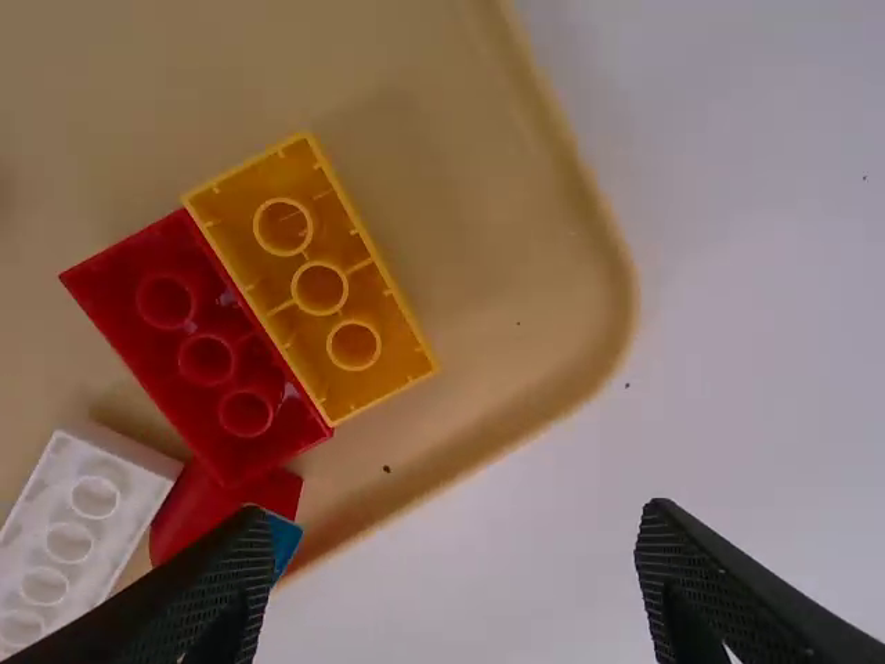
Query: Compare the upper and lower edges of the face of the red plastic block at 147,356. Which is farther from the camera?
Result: Lower
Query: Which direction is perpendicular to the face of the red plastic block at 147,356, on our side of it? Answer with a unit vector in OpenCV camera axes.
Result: x=0.24, y=0.14, z=-0.96
